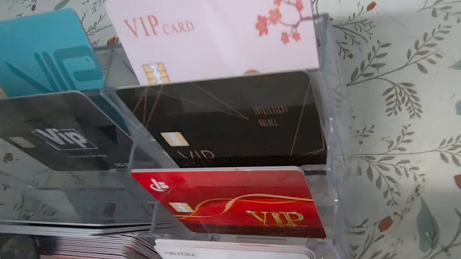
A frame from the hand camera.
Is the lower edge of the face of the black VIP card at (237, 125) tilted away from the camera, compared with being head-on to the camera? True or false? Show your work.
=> Normal (right, down, forward): (-0.36, 0.67, -0.65)
Result: True
